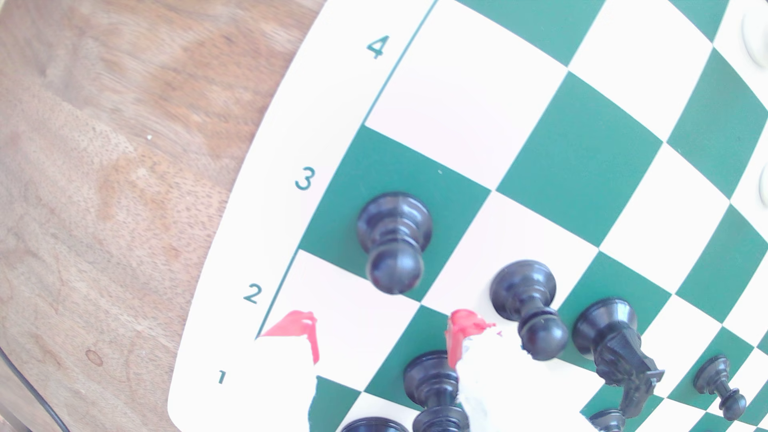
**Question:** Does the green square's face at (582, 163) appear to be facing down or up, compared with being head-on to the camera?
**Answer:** down

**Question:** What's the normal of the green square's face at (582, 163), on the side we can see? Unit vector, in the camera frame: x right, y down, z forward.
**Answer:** [0.00, 0.36, -0.93]

